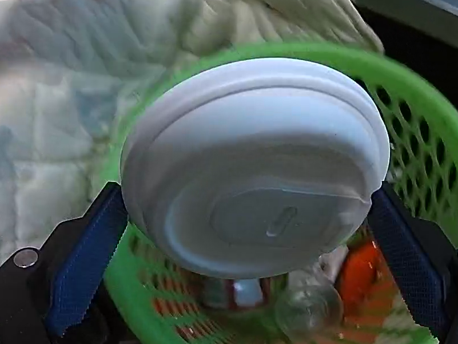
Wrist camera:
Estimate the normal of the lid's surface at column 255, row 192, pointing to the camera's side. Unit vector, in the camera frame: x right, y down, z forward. [0.07, 0.68, -0.73]
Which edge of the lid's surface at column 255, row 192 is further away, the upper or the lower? the lower edge
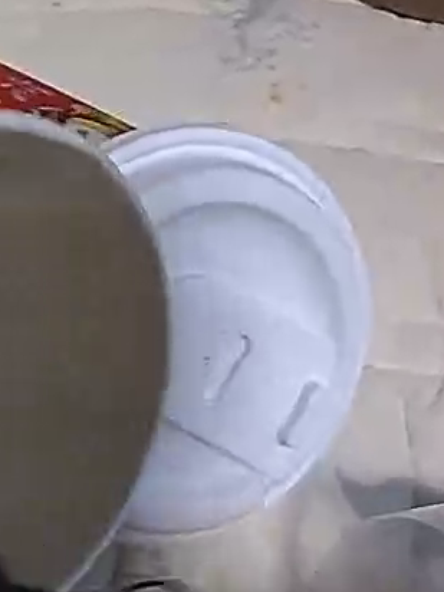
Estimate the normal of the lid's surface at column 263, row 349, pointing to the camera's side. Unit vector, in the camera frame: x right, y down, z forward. [0.38, 0.17, -0.91]
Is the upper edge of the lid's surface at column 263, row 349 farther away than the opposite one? no
